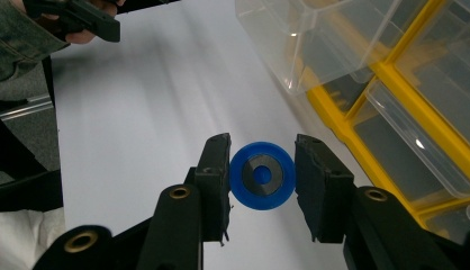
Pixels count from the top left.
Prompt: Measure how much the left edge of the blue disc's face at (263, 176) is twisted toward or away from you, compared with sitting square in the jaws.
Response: 4 degrees away

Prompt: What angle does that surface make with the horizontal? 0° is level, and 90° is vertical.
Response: 20 degrees

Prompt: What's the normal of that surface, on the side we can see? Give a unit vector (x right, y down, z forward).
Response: (-0.07, -0.15, -0.99)

